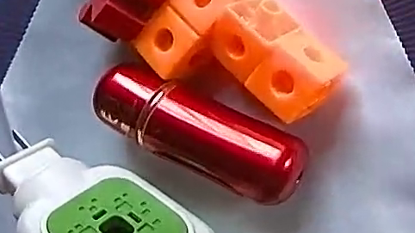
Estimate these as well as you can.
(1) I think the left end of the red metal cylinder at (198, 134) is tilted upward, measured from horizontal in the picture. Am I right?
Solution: Yes.
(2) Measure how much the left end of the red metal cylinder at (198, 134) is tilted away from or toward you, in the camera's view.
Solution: Away by 17 degrees.
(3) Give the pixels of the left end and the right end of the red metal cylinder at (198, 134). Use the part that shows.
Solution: (99, 80) and (301, 180)
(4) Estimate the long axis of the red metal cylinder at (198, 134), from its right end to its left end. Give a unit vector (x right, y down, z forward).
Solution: (-0.85, -0.45, 0.28)
